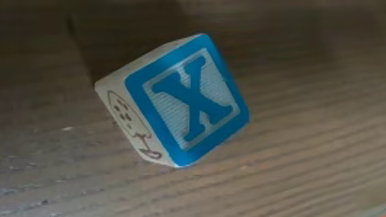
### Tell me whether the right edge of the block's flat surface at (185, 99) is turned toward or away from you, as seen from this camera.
away from me

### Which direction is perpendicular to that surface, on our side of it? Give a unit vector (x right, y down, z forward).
[0.39, -0.02, -0.92]

